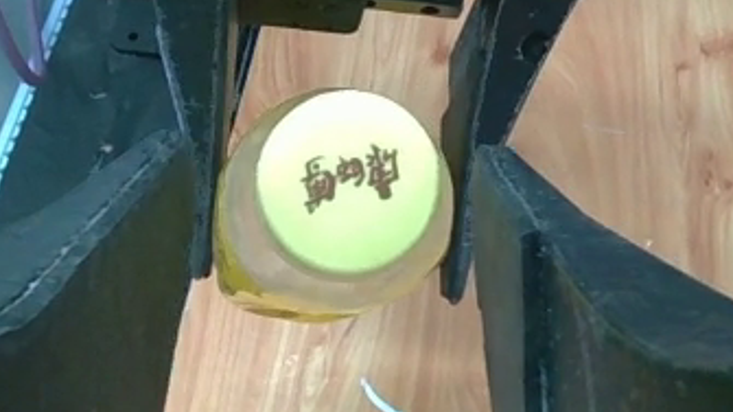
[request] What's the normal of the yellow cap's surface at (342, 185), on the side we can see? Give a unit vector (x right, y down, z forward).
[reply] [0.04, -0.07, -1.00]
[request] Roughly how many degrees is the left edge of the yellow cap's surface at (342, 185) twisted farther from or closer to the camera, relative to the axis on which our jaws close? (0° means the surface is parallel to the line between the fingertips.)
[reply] Closer by 3°
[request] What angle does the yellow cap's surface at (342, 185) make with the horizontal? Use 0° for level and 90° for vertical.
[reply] 22°
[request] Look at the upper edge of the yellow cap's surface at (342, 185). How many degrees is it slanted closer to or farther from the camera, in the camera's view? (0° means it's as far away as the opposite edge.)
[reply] Farther by 5°
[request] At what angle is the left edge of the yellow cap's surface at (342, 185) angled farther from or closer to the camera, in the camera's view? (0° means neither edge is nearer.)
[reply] Closer by 1°
